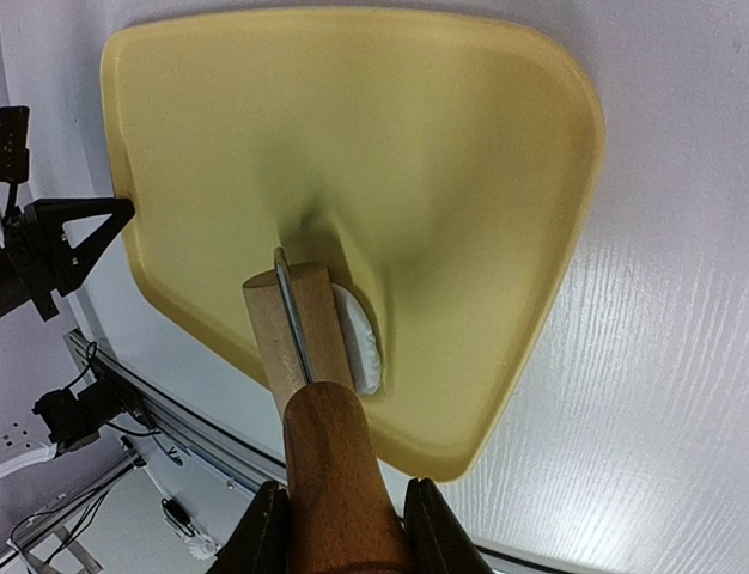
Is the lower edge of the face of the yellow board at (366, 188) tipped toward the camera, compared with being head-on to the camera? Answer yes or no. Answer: No
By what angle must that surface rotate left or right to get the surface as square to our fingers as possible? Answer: Turn it 33 degrees right
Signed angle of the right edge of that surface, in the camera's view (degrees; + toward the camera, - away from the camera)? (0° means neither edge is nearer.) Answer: 33
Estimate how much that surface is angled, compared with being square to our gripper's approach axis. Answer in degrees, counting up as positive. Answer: -6
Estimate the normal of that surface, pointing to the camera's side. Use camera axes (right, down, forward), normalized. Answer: [-0.51, 0.45, -0.74]
